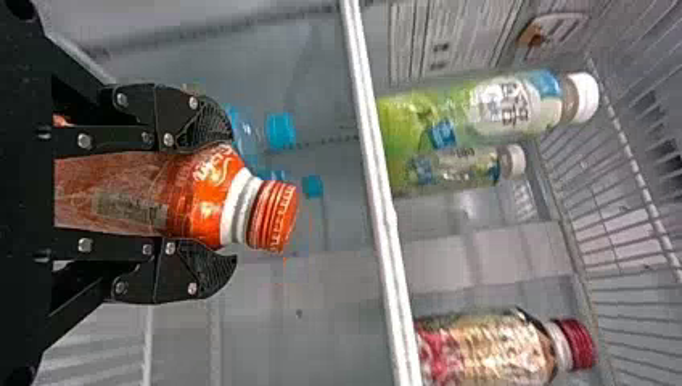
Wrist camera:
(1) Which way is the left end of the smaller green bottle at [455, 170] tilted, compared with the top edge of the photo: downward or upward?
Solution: downward
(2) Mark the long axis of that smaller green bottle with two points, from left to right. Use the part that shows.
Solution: [393, 180] and [525, 159]
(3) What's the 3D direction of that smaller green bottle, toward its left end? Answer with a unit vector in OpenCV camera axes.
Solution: x=-0.99, y=0.15, z=0.04
